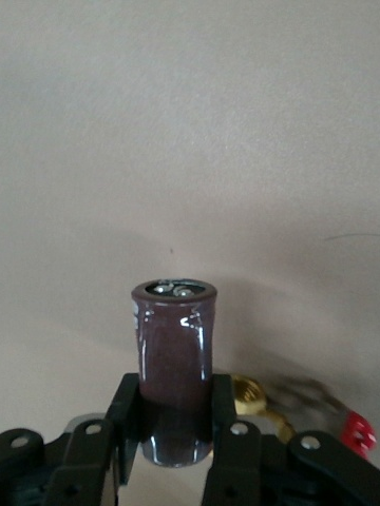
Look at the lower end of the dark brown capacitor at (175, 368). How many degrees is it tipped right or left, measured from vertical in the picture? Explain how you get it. Ends: lower (175, 466); upper (176, 279)
Result: 0°.
